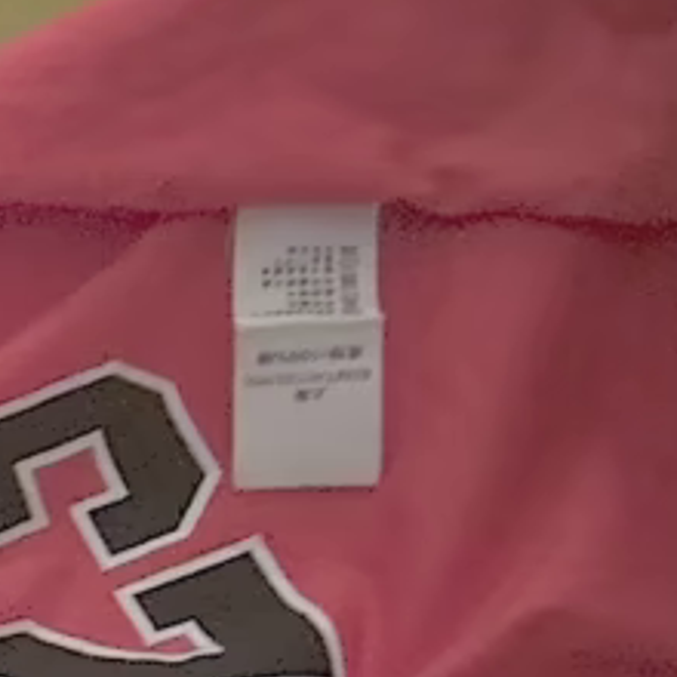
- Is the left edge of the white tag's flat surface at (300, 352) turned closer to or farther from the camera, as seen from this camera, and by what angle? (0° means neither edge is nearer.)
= closer by 6 degrees
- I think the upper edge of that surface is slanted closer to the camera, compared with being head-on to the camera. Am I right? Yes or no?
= no
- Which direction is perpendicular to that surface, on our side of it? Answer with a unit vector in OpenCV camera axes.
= [0.12, -0.21, -0.97]
